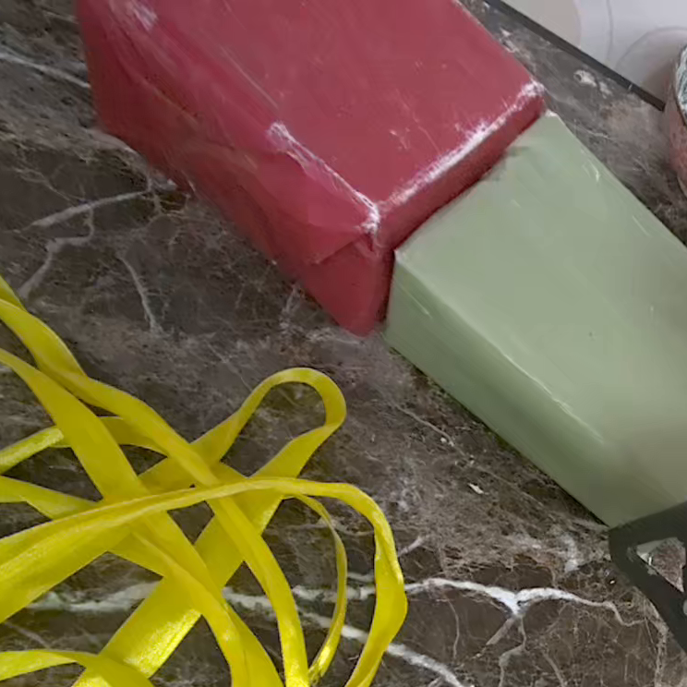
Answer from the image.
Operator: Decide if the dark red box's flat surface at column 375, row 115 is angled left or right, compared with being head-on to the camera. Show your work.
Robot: Normal (right, down, forward): [0.07, -0.52, -0.85]
Result: right
